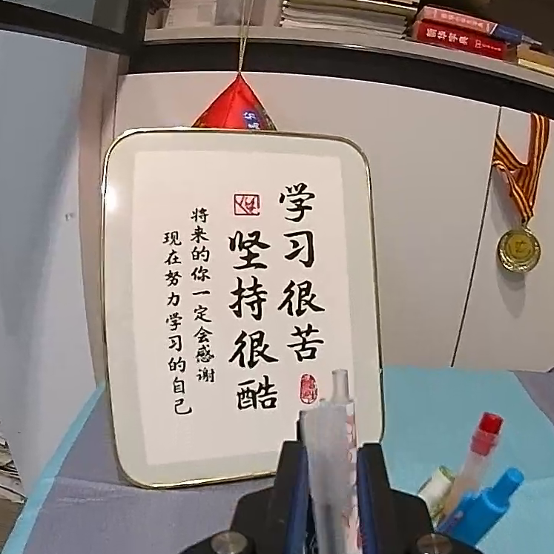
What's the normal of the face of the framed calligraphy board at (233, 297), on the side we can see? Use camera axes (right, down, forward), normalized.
(0.25, -0.13, -0.96)
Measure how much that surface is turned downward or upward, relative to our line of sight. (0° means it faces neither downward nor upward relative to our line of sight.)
Upward by 5°.
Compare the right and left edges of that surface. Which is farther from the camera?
The right edge.
